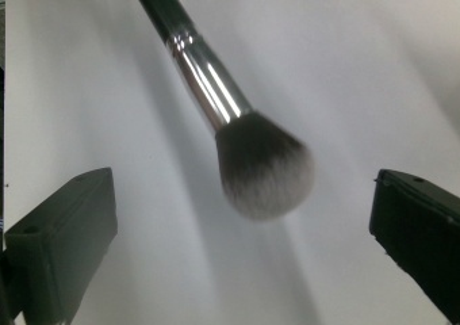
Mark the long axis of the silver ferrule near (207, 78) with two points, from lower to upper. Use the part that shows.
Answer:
(235, 121) and (177, 31)
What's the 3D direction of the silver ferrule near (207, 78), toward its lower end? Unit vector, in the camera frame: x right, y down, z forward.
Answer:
(0.49, 0.83, -0.27)
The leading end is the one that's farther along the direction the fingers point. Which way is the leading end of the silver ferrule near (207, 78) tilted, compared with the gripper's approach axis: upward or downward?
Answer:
Upward
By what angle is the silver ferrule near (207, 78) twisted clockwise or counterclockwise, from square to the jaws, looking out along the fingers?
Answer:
Counterclockwise by 35 degrees
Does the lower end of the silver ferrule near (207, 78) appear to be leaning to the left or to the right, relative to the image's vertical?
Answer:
To the right
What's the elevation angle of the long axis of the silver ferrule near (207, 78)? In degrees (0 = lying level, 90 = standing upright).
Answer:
0 degrees
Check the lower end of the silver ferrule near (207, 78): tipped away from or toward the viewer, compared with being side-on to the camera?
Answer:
Toward the viewer
